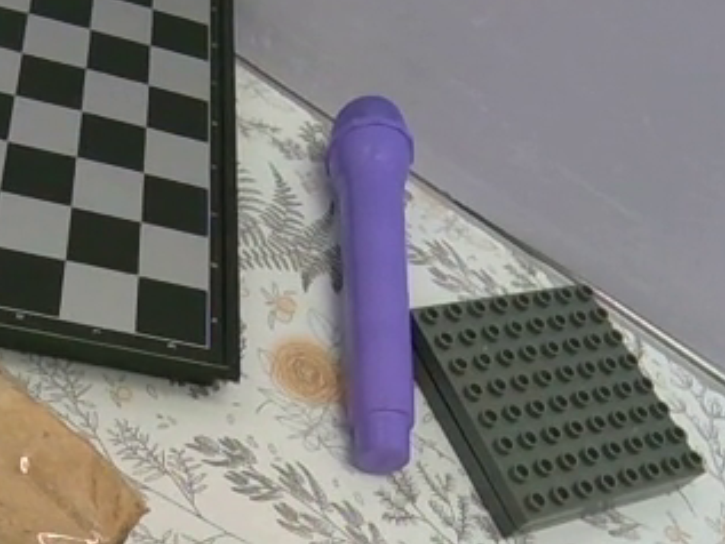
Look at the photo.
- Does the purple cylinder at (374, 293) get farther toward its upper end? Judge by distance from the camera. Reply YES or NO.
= YES
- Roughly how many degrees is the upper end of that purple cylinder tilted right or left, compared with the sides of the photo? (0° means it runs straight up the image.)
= 2° left
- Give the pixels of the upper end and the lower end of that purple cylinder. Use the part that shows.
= (367, 97) and (380, 472)
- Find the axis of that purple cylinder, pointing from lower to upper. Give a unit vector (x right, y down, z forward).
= x=-0.05, y=-0.76, z=0.65
